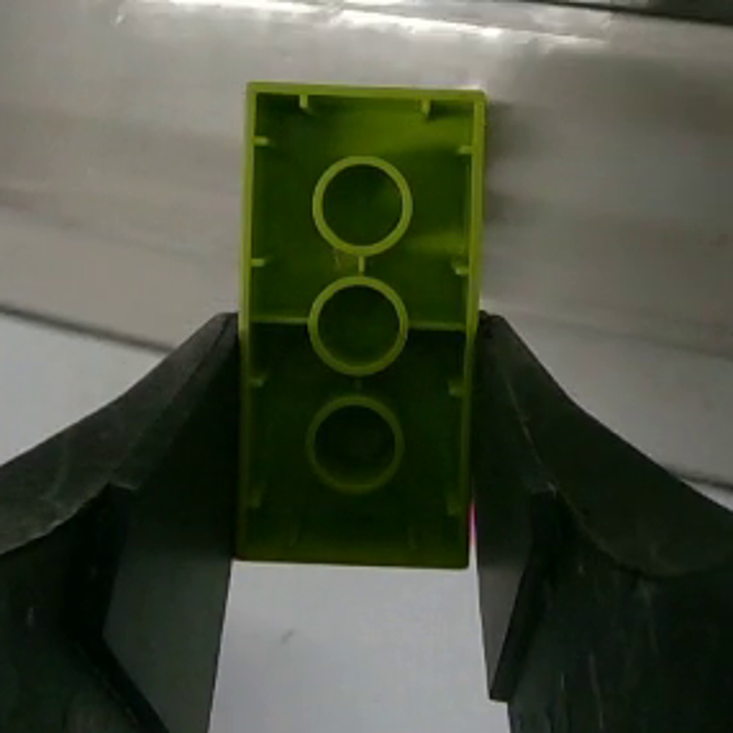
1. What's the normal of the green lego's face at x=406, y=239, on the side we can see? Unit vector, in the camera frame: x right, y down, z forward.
[-0.04, 0.12, -0.99]
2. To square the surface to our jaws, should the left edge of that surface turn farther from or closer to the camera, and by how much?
0 degrees
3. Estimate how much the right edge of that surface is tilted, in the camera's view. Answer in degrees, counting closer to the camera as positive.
0
